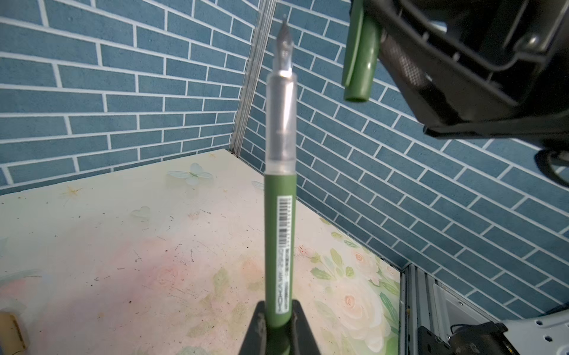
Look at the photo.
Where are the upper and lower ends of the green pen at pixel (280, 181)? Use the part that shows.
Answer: (283, 21) and (277, 330)
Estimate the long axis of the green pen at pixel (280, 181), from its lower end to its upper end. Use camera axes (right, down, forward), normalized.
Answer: x=0.02, y=-0.99, z=-0.12
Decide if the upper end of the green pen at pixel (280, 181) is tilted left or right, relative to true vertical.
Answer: left
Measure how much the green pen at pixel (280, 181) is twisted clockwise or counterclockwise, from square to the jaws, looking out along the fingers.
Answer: 1 degree clockwise
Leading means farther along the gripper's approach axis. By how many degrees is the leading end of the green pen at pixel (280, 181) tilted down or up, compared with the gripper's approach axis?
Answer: 75 degrees up
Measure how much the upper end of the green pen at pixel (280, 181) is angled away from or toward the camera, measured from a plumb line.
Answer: 19 degrees away
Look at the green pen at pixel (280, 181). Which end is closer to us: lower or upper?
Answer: upper
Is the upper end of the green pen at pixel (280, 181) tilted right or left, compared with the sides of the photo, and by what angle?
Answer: 1 degree right
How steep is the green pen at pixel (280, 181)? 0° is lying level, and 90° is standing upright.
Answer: 61 degrees
